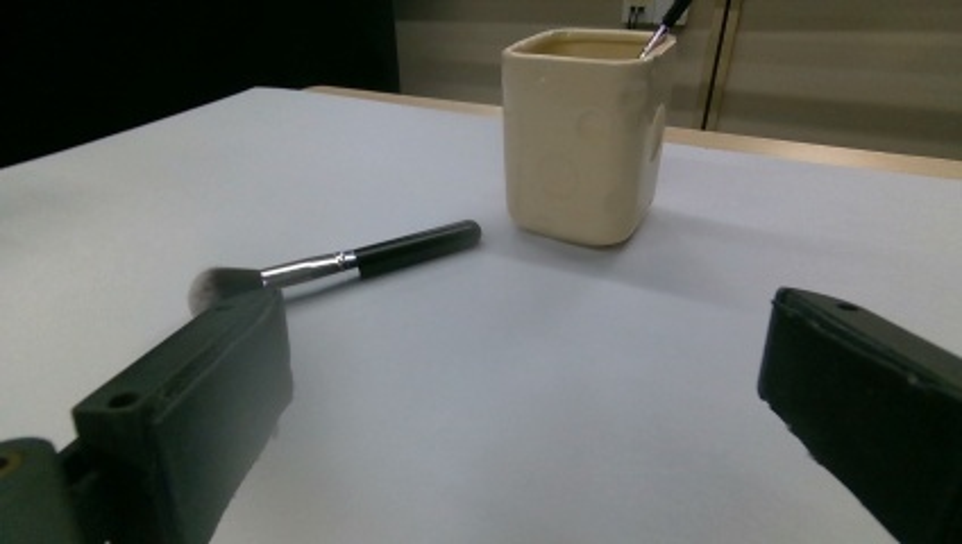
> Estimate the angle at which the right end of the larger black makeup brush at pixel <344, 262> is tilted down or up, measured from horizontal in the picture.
Up by 11°
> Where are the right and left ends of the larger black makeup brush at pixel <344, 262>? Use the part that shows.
<481, 235> and <186, 293>
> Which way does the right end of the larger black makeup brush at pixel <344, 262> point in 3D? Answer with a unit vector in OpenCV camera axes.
x=0.91, y=-0.21, z=0.36
